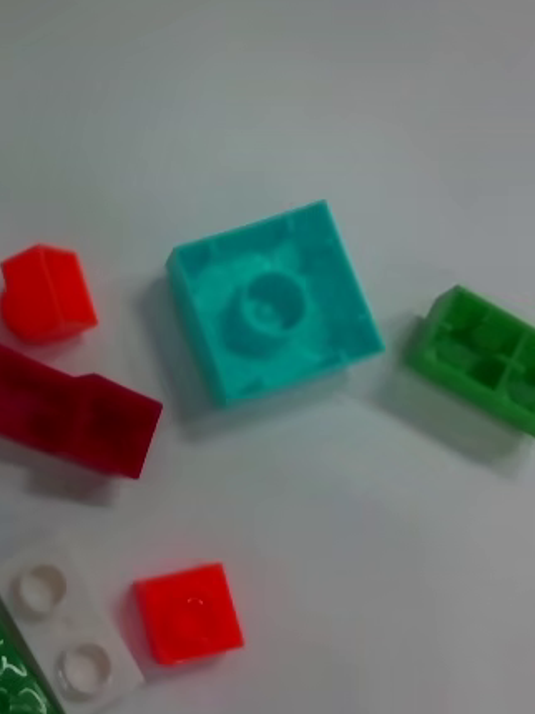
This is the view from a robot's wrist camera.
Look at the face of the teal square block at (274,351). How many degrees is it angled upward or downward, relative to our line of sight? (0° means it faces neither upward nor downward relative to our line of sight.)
11° upward
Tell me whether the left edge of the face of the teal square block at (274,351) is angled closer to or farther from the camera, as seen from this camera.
closer to the camera
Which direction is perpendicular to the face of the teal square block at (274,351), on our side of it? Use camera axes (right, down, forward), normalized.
[0.21, -0.18, -0.96]
